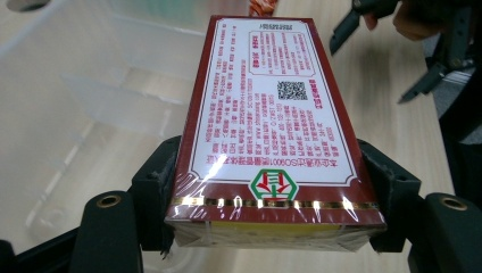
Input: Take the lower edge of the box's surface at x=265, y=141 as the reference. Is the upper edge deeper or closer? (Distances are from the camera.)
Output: deeper
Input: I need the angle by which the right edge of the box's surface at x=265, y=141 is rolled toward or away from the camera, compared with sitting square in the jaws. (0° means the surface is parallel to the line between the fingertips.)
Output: 2° away
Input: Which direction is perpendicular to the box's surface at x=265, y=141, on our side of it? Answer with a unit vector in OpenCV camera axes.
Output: [0.03, -0.59, -0.81]
